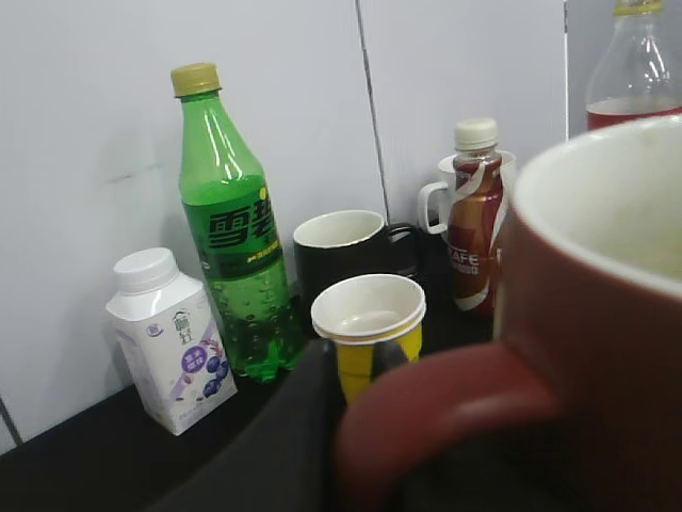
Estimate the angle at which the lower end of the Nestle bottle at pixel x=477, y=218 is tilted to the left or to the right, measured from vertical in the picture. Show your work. Ends: lower x=474, y=315; upper x=480, y=118
Result: To the left by 2 degrees.
